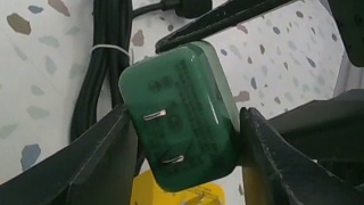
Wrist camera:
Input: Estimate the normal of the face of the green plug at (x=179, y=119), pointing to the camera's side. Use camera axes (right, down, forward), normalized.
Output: x=-0.18, y=0.17, z=-0.97
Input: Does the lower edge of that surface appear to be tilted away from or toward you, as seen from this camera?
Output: away
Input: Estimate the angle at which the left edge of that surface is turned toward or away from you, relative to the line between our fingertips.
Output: 7 deg away
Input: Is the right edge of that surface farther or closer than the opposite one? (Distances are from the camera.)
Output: closer
